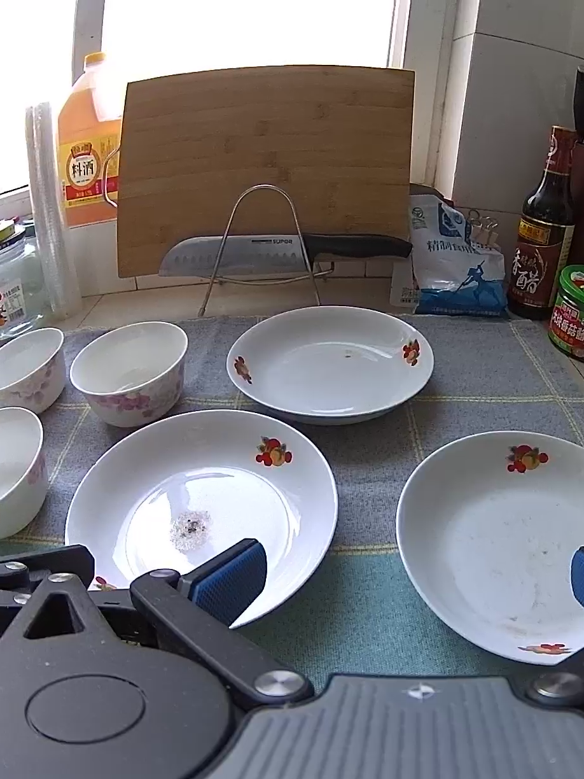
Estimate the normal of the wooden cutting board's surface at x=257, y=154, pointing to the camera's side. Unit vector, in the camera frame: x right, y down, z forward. [0.01, 0.28, -0.96]
